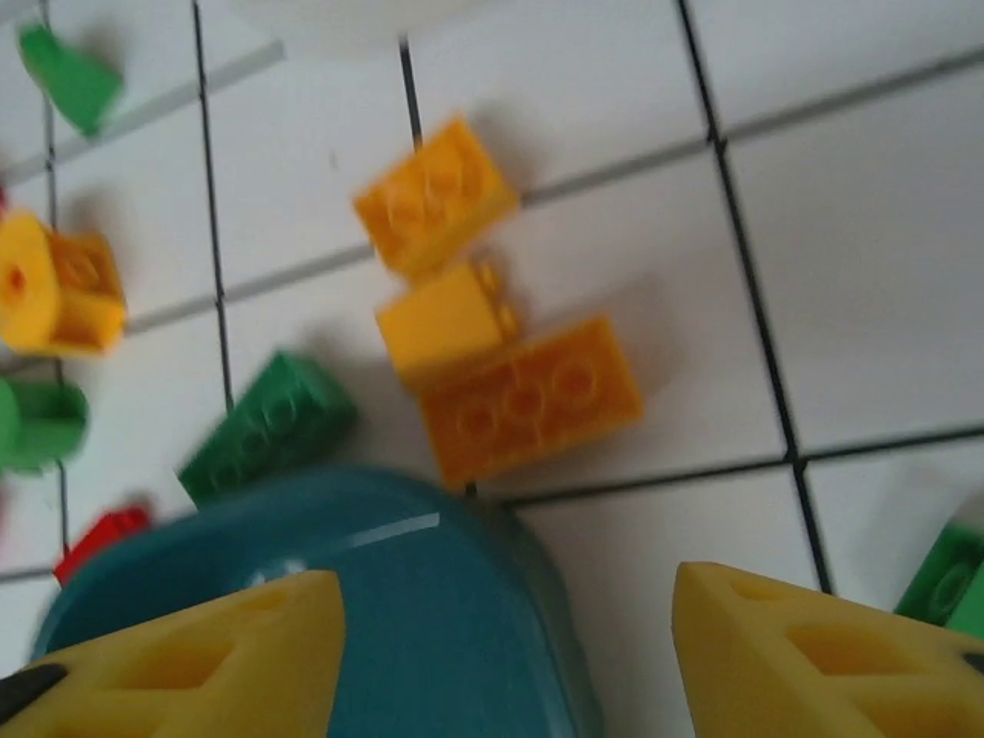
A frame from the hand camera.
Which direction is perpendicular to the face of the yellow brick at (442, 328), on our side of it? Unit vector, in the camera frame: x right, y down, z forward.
(-0.34, -0.06, -0.94)
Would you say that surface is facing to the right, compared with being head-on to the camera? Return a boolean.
false
